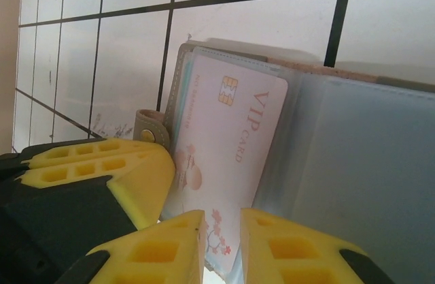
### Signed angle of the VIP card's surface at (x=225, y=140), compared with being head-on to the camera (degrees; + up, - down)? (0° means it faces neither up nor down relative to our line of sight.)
-2

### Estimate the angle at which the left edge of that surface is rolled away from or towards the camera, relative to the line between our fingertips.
43° away

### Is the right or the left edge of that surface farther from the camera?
Left

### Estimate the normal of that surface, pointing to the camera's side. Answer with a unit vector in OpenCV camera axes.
[-0.70, 0.02, -0.72]

